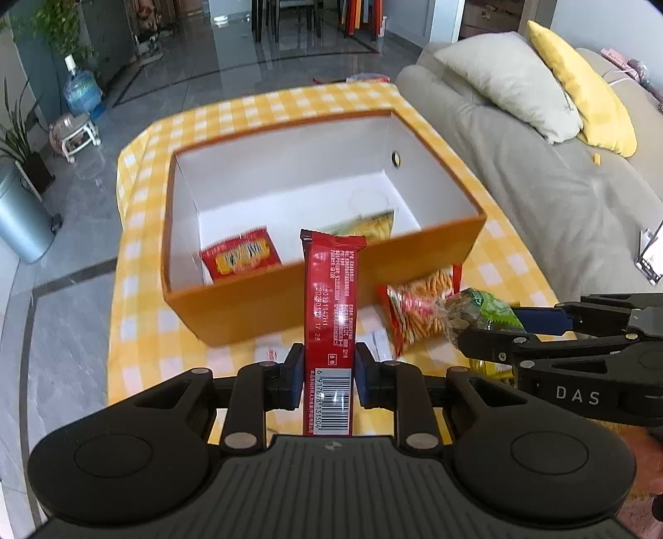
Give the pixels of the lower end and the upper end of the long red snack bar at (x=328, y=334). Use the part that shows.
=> (x=324, y=436) and (x=332, y=231)
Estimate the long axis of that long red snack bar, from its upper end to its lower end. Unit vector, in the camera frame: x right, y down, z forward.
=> x=-0.04, y=0.98, z=-0.18
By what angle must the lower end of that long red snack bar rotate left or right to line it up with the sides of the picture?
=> Turn it 2 degrees right
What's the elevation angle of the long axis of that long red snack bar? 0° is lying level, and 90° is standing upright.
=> 23 degrees
